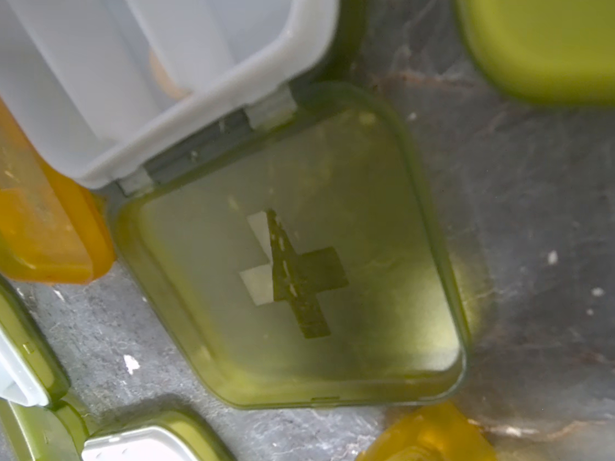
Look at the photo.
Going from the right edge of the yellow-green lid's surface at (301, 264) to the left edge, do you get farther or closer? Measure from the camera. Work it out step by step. Normal (right, down, forward): x=-0.53, y=0.36, z=-0.77
Result: Farther.
